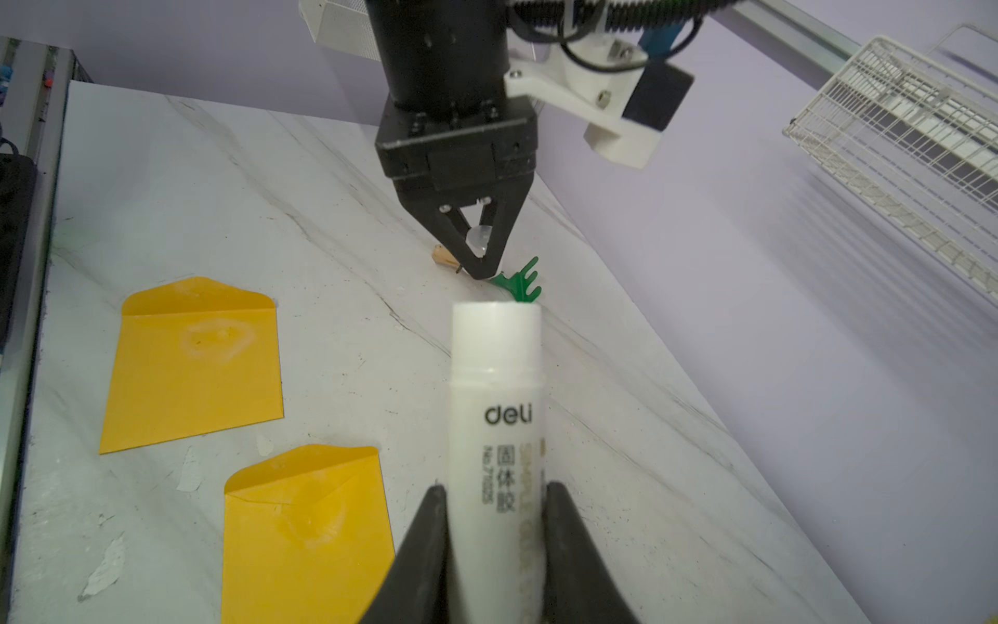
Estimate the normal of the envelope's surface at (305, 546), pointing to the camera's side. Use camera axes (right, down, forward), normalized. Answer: [0.42, -0.58, -0.70]
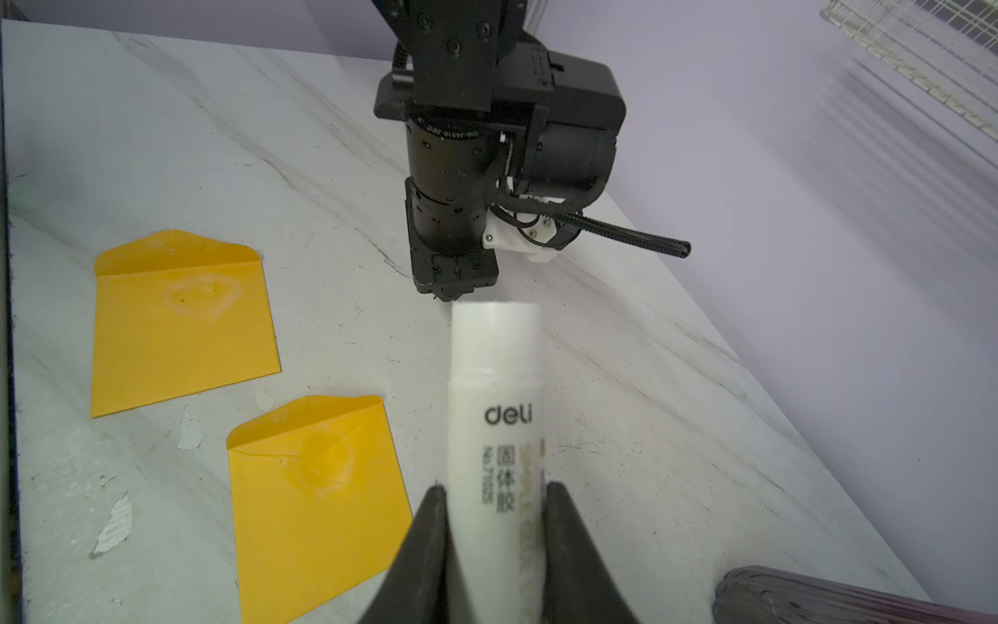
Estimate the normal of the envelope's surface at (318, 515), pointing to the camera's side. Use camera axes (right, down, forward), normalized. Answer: [0.37, -0.51, -0.77]
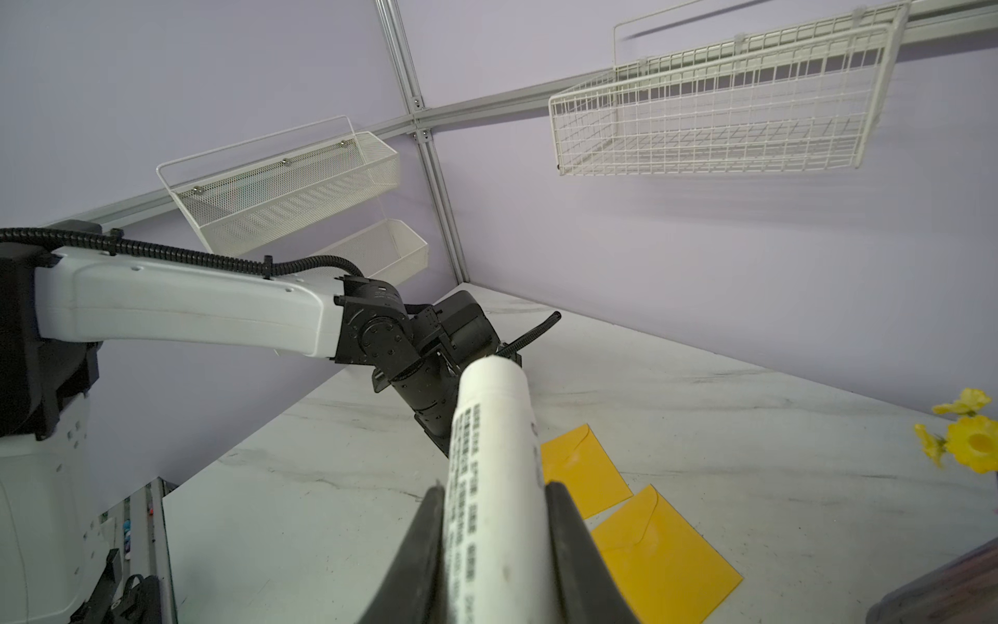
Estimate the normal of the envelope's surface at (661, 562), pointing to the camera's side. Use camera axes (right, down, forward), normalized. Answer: [-0.21, -0.83, -0.52]
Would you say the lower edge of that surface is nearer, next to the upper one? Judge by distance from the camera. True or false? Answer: True
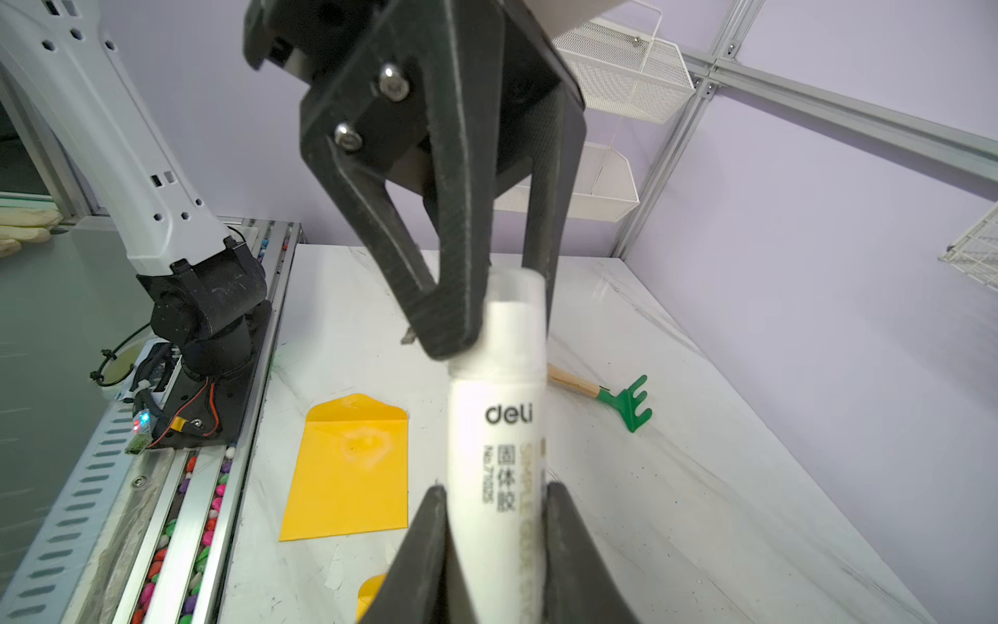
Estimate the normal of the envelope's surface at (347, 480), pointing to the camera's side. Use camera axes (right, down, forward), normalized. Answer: [0.25, -0.74, -0.63]
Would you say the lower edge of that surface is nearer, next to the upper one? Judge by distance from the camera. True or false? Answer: True
